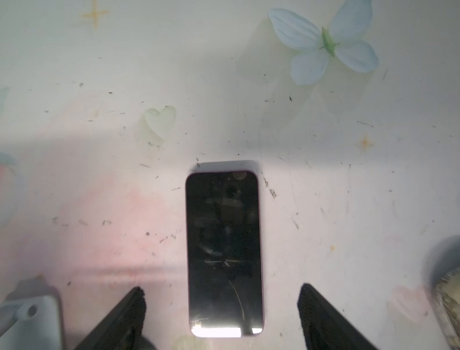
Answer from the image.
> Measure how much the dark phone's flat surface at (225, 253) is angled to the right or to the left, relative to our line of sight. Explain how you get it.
Normal (right, down, forward): (-0.01, -0.06, -1.00)
Result: Left by 2°.
